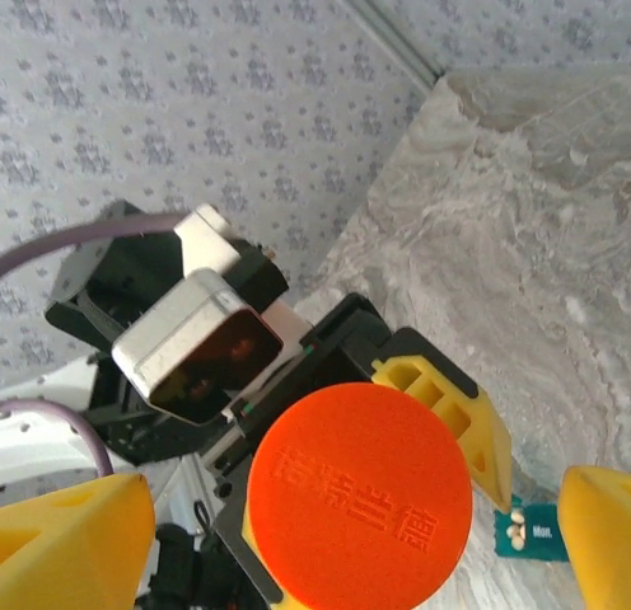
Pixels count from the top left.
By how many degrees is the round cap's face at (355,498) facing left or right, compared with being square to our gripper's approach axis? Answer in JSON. {"direction": "left", "degrees": 2}
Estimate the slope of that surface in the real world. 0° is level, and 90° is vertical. 46°
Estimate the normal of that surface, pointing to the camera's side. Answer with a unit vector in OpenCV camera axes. (-0.10, -0.31, -0.95)
